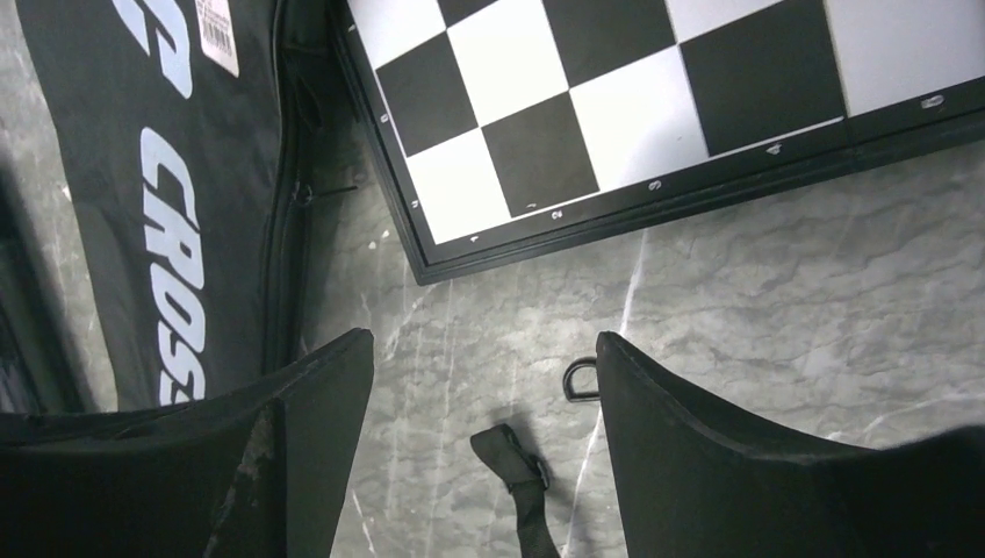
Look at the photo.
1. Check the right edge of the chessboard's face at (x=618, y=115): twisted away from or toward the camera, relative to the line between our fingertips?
toward
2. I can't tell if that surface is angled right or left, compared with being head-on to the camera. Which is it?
left
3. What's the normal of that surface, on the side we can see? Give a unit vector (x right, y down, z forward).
[-0.42, 0.30, -0.85]
